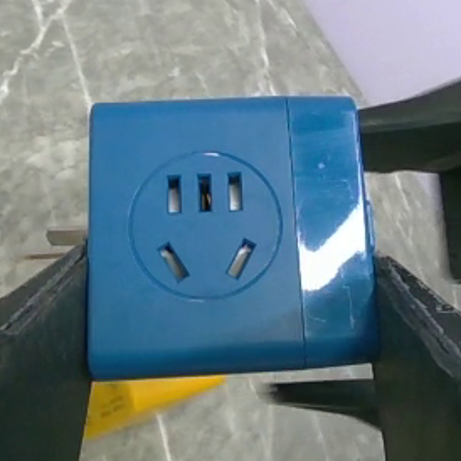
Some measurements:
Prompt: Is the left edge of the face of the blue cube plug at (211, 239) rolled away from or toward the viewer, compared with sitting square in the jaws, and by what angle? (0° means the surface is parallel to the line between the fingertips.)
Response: 4° toward

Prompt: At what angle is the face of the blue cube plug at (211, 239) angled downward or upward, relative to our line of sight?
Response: 12° up

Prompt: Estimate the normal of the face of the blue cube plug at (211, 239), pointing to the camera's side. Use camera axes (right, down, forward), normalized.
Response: x=0.00, y=-0.22, z=-0.98

